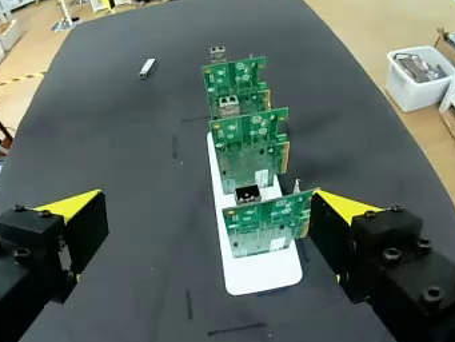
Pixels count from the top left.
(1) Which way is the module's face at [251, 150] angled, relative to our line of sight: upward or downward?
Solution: down
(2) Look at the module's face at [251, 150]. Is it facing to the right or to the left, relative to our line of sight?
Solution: right
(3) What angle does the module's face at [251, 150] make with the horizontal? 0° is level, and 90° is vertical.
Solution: 88°
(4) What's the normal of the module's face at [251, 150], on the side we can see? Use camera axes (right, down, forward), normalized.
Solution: (0.11, 0.81, -0.57)
